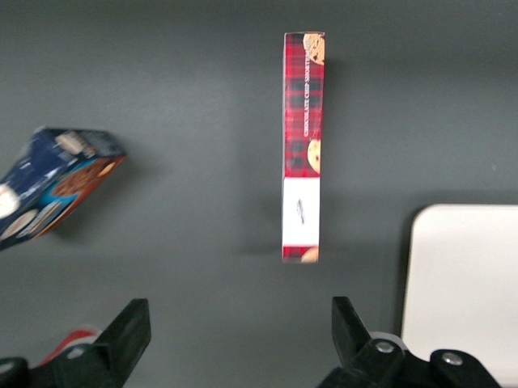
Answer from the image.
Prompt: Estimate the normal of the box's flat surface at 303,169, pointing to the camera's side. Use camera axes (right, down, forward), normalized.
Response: x=-0.07, y=0.12, z=-0.99

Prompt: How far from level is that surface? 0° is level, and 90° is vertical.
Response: 5°

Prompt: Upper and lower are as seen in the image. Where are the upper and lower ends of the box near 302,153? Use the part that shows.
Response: 304,32 and 300,262

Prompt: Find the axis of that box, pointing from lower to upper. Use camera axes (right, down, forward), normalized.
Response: x=0.00, y=-0.99, z=-0.13

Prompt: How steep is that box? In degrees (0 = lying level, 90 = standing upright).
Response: 2°

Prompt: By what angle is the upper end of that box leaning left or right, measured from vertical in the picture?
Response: 1° right

